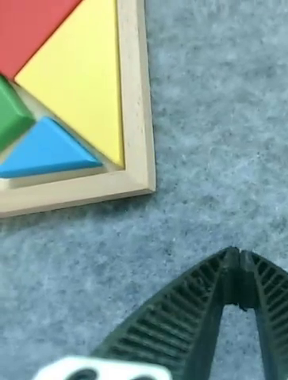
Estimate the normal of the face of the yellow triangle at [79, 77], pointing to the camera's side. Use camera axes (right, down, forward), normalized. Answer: x=-0.42, y=-0.19, z=-0.89
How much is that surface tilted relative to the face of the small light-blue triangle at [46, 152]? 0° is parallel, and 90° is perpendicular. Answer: 1 degree
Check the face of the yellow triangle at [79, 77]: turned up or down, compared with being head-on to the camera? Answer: Up
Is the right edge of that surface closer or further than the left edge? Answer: Closer
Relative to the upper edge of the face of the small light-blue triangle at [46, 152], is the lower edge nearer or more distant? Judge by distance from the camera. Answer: Nearer
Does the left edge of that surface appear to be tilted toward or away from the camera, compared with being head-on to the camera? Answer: Away
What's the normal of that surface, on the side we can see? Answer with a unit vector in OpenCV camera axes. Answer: x=-0.43, y=-0.17, z=-0.89
